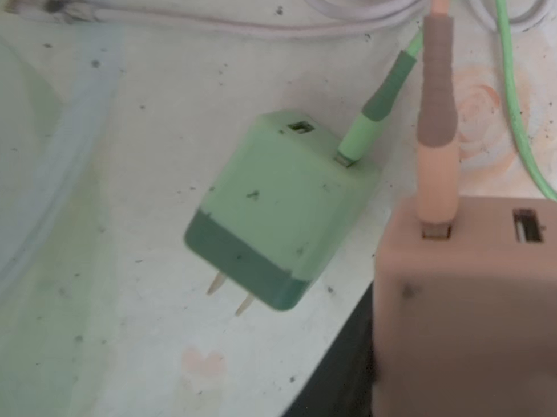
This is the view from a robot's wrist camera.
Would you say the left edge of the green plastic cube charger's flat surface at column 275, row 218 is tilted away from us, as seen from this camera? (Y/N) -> Y
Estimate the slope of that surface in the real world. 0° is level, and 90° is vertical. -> 3°
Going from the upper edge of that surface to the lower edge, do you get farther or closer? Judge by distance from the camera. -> farther
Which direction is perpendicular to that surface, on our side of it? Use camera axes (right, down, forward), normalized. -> (-0.43, 0.29, -0.85)
